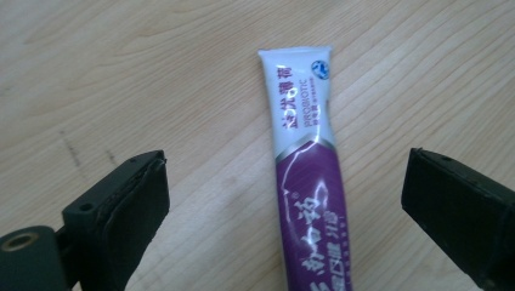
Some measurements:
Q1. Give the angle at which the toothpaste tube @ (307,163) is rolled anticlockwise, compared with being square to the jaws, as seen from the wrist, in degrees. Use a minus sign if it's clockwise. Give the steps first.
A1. Ends: upper (295,44); lower (319,290)
Axis, lower to upper (right, down, forward): (-0.05, -0.97, 0.24)
Fingers: (0.00, -0.30, 0.95)
Result: 4

